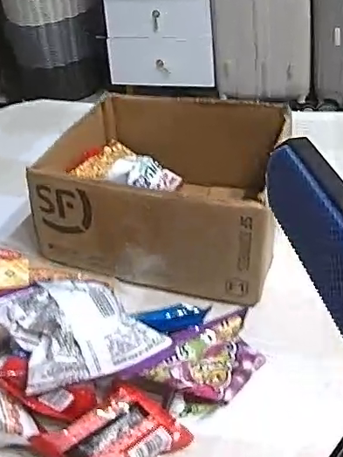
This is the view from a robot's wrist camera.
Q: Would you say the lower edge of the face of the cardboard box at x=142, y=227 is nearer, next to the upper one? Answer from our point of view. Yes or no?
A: no
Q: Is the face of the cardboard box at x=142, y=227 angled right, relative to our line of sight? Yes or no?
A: no
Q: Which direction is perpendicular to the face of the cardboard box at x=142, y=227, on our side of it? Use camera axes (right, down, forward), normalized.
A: (-0.35, 0.58, -0.73)
